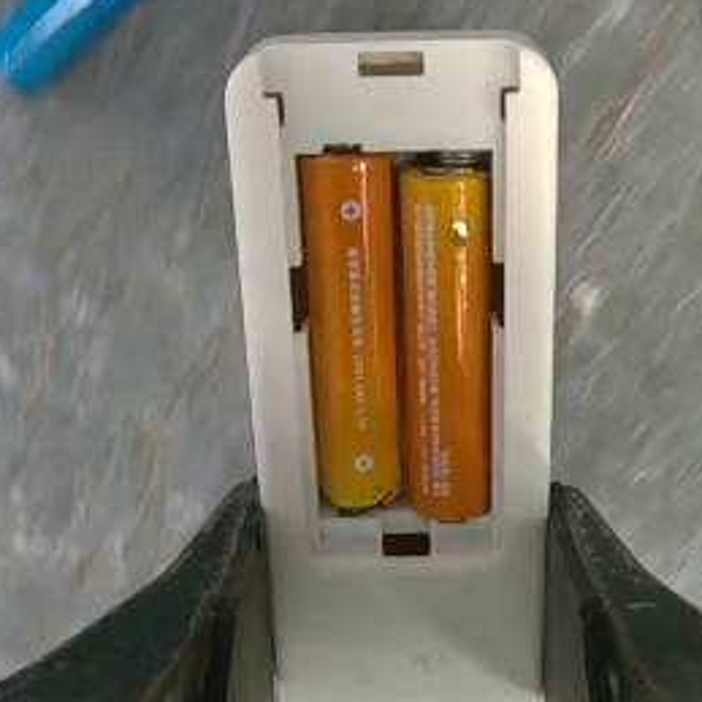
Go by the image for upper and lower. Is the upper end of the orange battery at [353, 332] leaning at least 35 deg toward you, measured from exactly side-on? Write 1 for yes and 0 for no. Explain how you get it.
Ends: upper [345, 153]; lower [360, 508]
Axis, lower to upper (right, down, forward): (-0.04, -0.95, -0.32)
Result: 0
